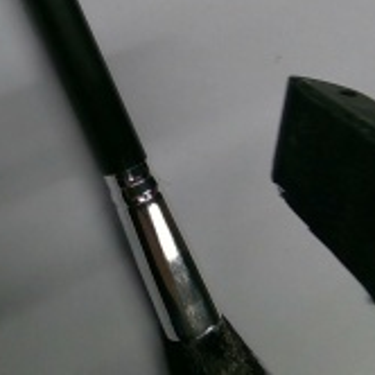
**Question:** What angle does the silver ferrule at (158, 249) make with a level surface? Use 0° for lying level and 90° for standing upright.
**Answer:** 1°

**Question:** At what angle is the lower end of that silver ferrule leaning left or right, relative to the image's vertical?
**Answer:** 23° right

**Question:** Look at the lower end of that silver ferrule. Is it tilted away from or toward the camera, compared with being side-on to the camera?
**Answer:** away

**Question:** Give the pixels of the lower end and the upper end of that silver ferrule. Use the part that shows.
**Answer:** (195, 338) and (125, 169)

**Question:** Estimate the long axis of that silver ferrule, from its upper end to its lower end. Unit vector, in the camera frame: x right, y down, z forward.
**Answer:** x=0.34, y=0.89, z=0.30

